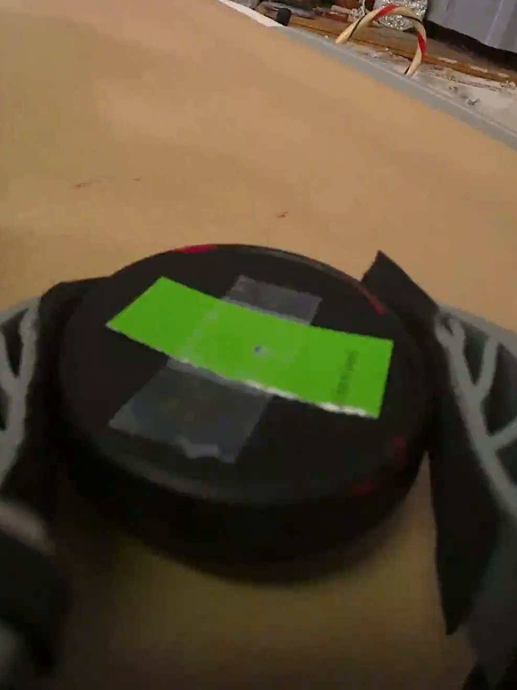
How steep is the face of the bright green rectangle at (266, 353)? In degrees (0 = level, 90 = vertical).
9 degrees
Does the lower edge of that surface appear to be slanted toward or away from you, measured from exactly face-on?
toward
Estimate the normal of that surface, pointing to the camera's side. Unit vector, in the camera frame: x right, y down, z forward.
[0.08, -0.73, -0.68]
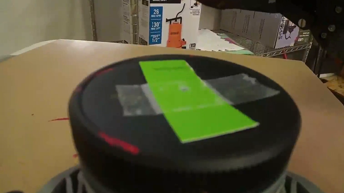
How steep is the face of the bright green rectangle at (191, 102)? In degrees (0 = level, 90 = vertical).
3 degrees
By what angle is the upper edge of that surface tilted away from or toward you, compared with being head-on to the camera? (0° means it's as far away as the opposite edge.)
57 degrees away
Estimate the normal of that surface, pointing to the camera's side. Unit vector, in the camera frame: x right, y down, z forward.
[0.04, -0.85, -0.52]
